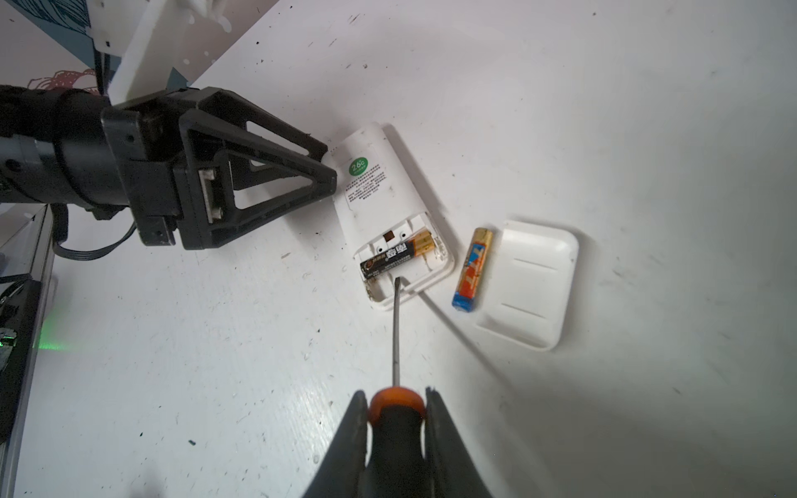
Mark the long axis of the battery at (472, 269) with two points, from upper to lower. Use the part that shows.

(484, 228) and (460, 310)

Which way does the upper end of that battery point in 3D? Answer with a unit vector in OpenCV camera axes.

[0.36, -0.90, 0.25]

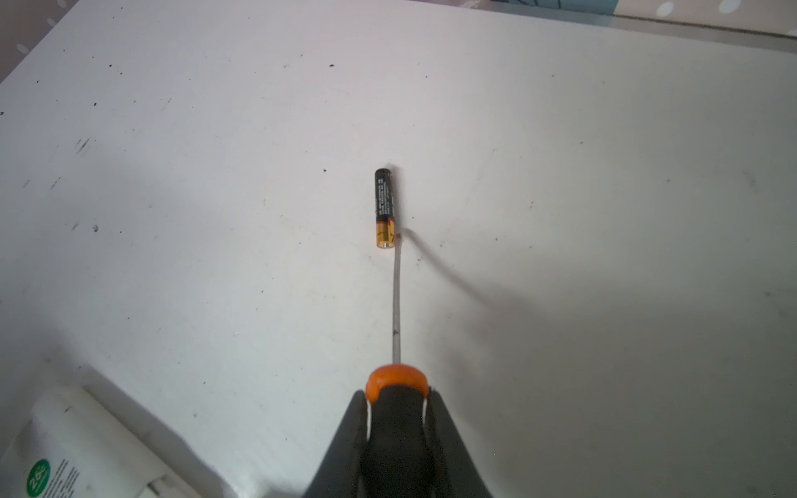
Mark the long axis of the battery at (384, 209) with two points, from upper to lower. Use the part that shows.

(382, 168) and (386, 248)

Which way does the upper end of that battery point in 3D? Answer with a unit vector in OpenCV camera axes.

[-0.07, -0.92, 0.39]

